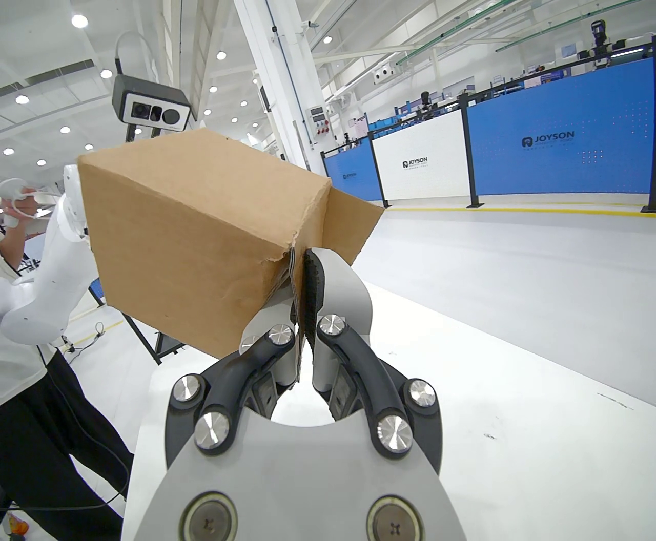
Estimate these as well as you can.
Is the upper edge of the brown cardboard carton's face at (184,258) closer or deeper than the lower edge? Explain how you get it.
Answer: Normal (right, down, forward): (-0.15, 0.54, -0.83)
Result: closer
